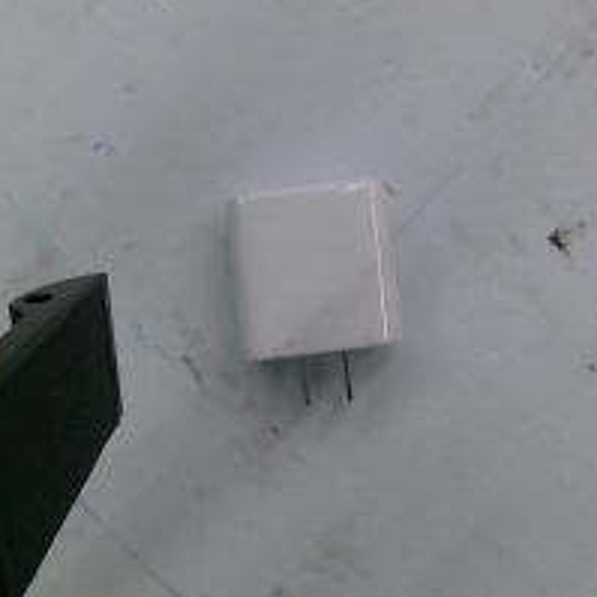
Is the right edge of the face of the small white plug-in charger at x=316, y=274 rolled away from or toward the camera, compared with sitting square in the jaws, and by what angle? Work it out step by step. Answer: Normal (right, down, forward): (-0.03, -0.08, -1.00)
Line between the fingertips: (1.00, 0.00, -0.03)
Result: 0°
